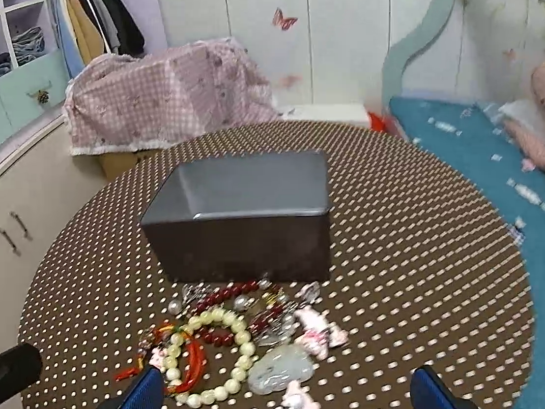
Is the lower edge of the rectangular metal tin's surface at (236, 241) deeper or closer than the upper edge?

Deeper.

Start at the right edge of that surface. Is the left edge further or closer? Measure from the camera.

Further.

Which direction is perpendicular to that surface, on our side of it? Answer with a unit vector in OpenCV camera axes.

x=-0.11, y=0.58, z=-0.81

